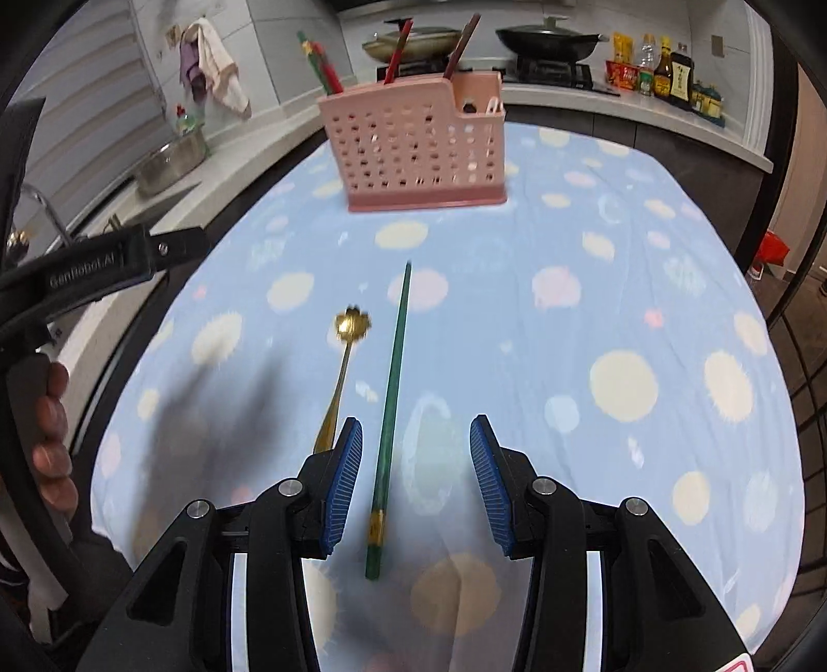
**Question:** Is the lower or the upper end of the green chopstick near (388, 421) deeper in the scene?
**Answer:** the upper end

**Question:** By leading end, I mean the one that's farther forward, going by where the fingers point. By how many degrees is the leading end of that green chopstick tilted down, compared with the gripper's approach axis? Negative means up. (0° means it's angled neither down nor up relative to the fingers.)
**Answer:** -39

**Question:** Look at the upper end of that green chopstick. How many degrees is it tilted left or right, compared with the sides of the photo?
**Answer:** right by 7 deg

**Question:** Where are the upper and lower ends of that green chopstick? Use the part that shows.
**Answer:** (409, 261) and (371, 579)

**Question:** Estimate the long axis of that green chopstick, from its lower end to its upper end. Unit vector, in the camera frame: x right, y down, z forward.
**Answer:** [0.07, -0.78, 0.62]

